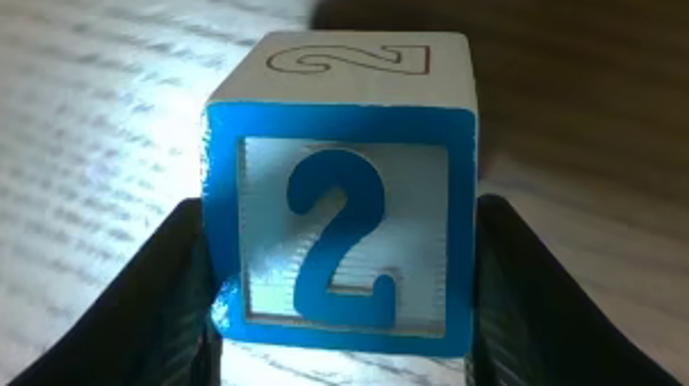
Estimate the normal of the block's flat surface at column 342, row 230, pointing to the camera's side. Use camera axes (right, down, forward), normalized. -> [-0.10, 0.38, -0.92]
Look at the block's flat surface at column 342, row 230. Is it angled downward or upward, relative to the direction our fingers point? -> upward
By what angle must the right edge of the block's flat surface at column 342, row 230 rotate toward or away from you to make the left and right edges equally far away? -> turn it 7 deg away from me
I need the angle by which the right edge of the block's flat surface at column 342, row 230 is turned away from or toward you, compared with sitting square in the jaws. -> 7 deg toward me
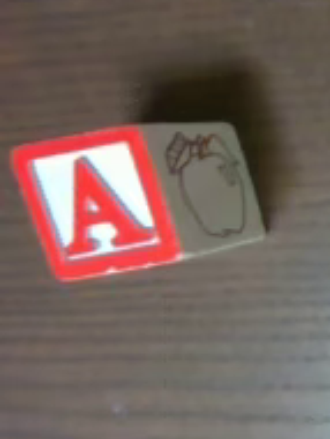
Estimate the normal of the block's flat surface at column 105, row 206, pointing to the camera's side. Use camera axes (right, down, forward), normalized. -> [-0.60, 0.13, -0.79]
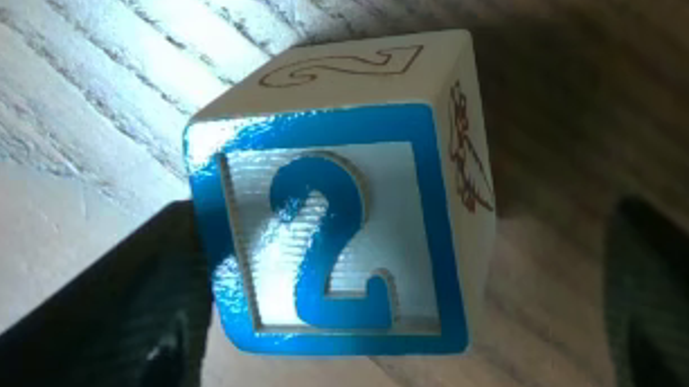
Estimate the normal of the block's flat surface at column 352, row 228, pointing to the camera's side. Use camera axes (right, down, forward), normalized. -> [-0.29, 0.42, -0.86]
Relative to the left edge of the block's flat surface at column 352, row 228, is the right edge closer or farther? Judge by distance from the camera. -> closer
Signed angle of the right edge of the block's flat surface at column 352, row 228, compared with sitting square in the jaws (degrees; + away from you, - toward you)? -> -12
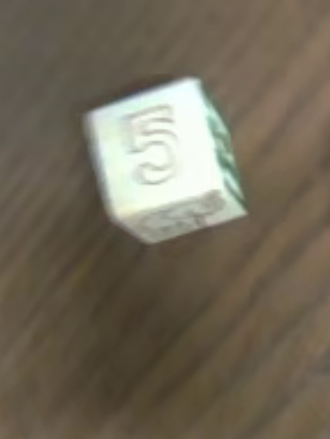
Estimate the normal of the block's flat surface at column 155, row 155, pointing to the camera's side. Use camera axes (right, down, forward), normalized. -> [-0.33, -0.23, -0.92]
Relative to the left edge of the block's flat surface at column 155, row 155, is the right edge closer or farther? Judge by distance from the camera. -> closer
